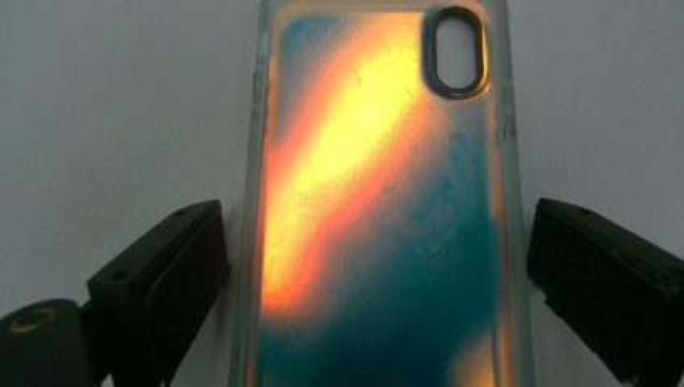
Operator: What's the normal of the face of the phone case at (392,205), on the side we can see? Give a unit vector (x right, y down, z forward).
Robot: x=-0.01, y=-0.19, z=-0.98
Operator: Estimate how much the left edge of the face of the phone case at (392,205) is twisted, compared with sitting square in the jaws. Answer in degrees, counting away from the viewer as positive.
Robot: 0
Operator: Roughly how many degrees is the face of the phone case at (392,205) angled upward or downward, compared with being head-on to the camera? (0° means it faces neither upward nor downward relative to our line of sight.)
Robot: 9° upward
